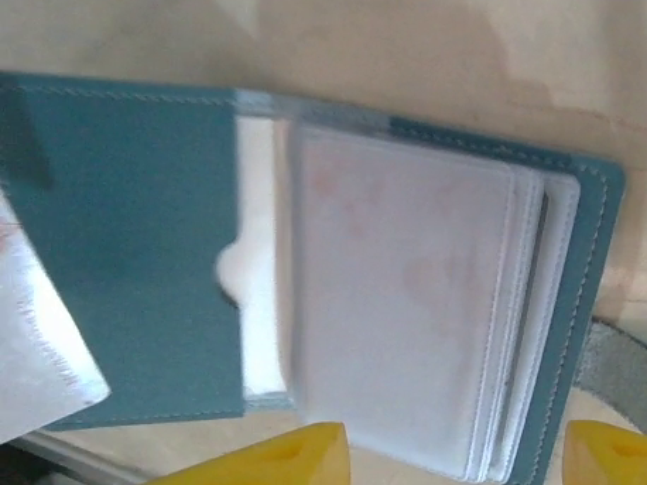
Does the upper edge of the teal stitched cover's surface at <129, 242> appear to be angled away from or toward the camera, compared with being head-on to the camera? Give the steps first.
Normal (right, down, forward): (0.22, 0.40, -0.89)
Result: toward the camera
